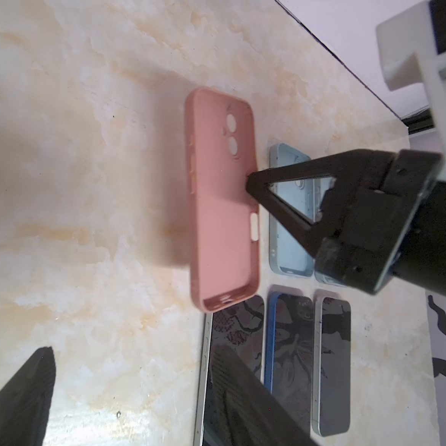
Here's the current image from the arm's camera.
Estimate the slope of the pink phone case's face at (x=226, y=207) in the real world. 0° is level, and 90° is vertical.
7°
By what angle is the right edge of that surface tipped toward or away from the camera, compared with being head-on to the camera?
52° away
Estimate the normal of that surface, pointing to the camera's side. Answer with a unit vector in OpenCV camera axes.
x=0.78, y=0.01, z=-0.62
